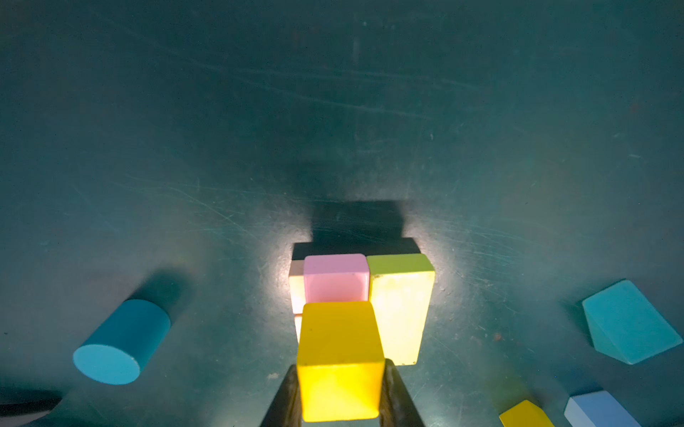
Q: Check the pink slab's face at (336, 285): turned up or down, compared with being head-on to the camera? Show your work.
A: Normal (right, down, forward): (0.08, 0.21, -0.97)
Result: Down
